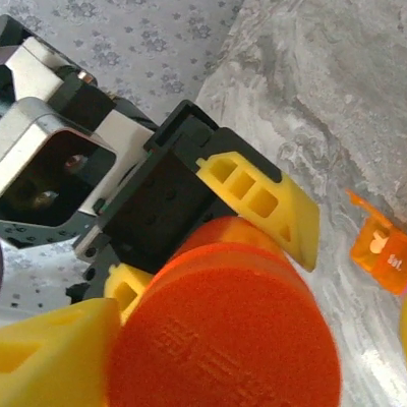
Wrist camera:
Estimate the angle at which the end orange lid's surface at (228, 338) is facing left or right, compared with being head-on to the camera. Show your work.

Normal (right, down, forward): (-0.07, 0.04, -1.00)
Result: 0°.

